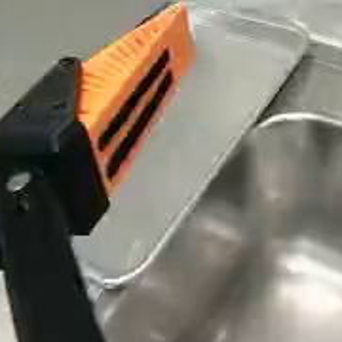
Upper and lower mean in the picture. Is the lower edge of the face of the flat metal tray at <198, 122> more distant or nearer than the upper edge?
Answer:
Nearer
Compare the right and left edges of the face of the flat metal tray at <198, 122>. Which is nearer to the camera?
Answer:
The right edge
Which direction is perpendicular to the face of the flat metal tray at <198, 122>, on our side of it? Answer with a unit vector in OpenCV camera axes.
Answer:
[-0.28, -0.60, -0.75]
